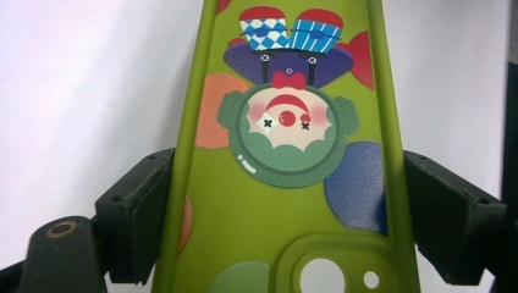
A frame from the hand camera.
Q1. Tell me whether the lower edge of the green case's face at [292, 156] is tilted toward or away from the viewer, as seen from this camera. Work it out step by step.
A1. Normal (right, down, forward): [-0.02, -0.29, -0.96]
Result: toward

